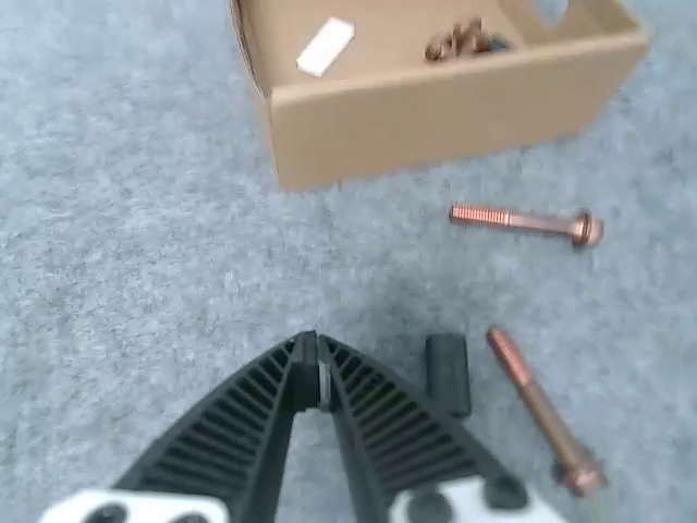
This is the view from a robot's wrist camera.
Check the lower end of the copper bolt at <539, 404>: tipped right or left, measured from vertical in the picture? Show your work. Ends: lower <593, 493>; upper <492, 327>
Result: Right.
